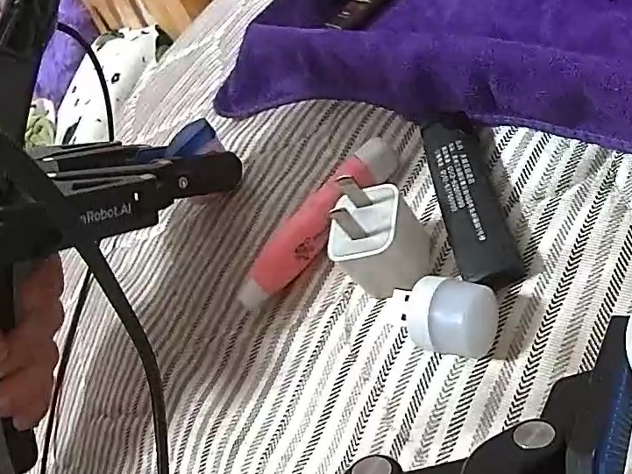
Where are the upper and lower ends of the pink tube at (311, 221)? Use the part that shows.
(382, 136) and (247, 310)

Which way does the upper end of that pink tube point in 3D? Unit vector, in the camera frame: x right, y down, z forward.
[0.65, -0.76, -0.07]

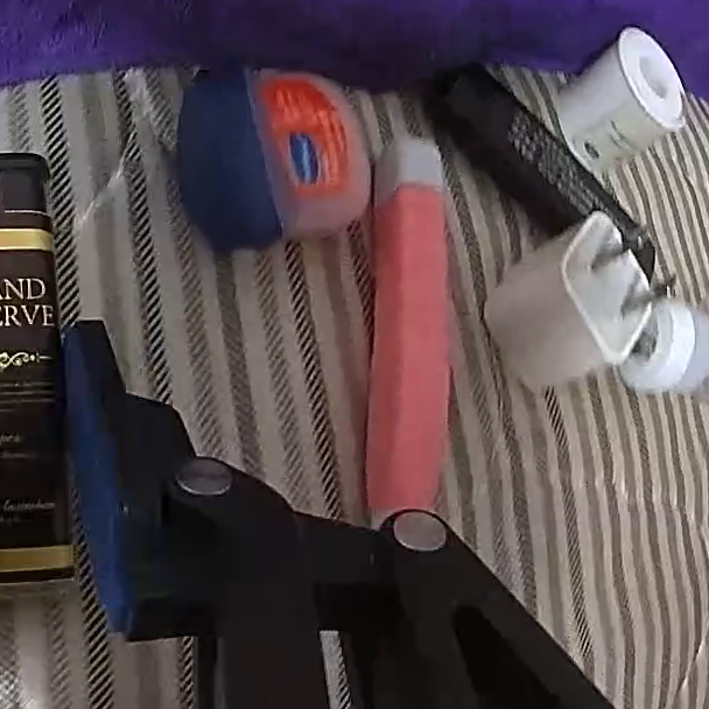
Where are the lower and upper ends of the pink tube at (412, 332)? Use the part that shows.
(399, 524) and (404, 138)

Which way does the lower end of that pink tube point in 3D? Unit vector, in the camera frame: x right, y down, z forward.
[-0.02, 0.97, -0.23]

